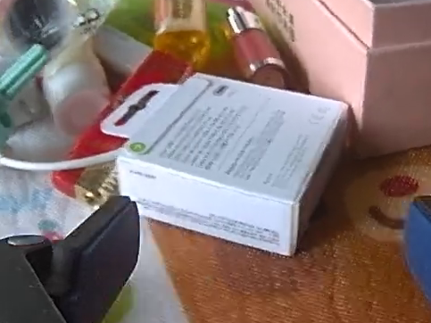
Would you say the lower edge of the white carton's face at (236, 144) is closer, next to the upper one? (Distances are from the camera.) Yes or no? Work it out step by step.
Normal (right, down, forward): [0.00, -0.79, -0.61]
Result: yes
